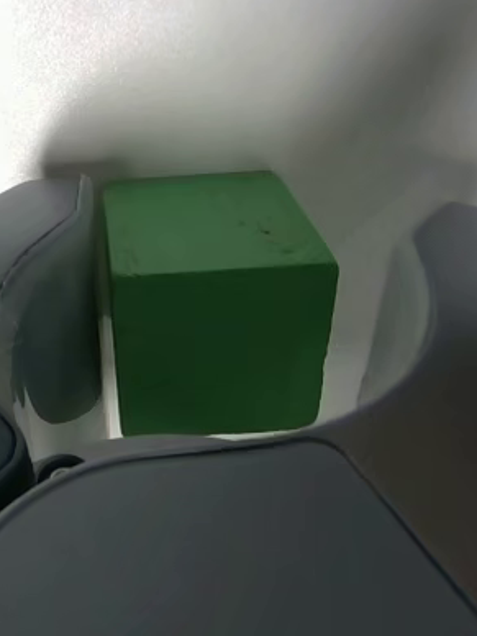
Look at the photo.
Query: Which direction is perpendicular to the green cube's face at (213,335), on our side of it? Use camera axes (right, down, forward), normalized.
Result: [0.17, 0.48, -0.86]
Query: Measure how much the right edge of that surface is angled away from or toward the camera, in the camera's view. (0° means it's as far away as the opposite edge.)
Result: 9° away from the camera
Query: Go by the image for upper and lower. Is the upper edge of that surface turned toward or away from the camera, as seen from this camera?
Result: toward the camera
